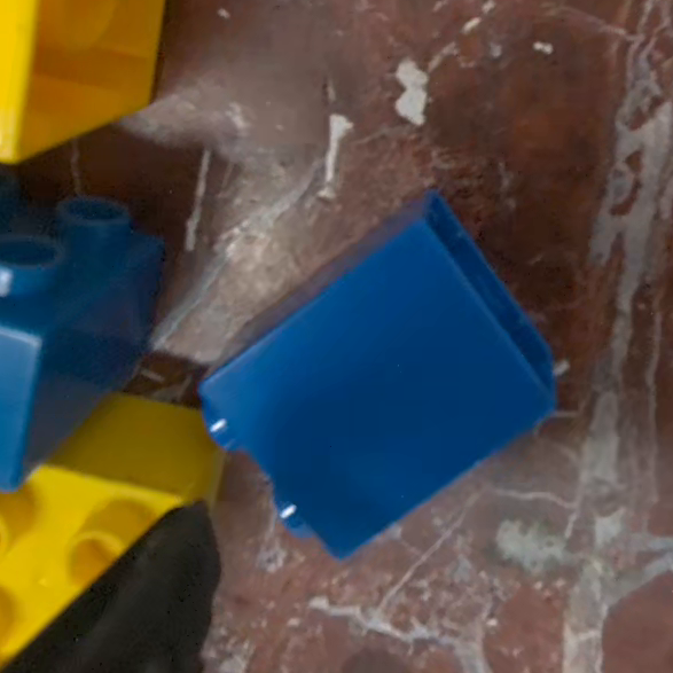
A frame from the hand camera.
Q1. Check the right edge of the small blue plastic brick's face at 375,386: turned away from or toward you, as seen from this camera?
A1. toward me

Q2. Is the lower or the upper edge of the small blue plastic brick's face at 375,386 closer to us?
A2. the upper edge

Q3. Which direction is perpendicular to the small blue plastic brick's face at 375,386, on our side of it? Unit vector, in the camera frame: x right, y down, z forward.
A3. x=-0.20, y=0.45, z=-0.87

